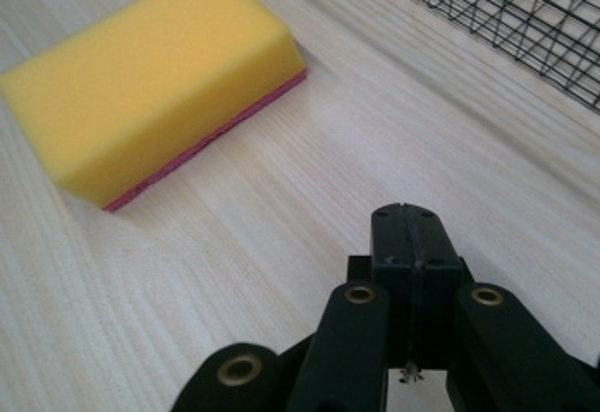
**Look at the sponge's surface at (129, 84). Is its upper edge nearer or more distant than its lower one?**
More distant

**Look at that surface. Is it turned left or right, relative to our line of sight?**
Left

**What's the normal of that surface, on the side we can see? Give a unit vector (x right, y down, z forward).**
[-0.23, -0.39, -0.89]

